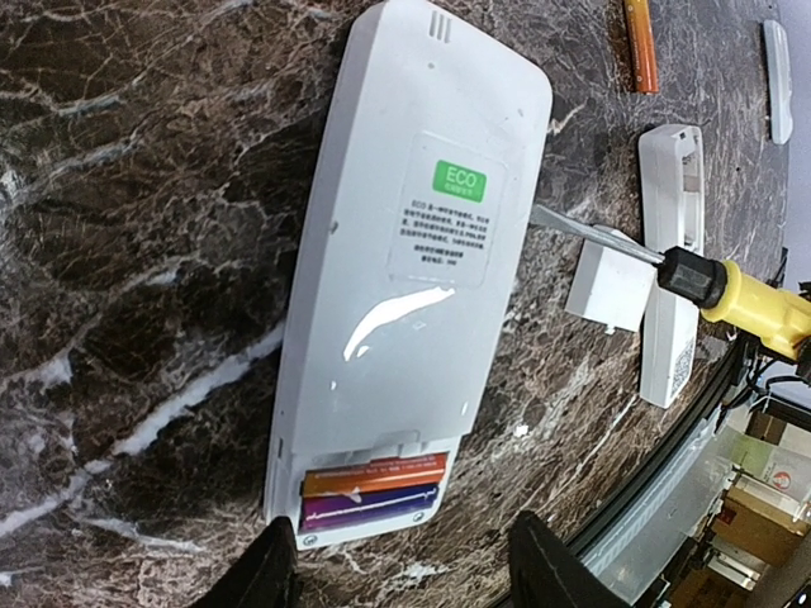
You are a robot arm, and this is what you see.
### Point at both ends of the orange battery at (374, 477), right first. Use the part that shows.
(448, 465) and (300, 485)

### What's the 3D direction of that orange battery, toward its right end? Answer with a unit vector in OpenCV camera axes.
[0.82, 0.09, 0.57]

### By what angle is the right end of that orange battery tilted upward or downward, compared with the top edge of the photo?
8° up

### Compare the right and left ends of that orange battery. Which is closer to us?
left

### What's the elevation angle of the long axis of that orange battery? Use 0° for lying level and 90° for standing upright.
1°

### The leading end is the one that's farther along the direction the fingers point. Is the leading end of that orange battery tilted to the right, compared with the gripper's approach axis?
yes

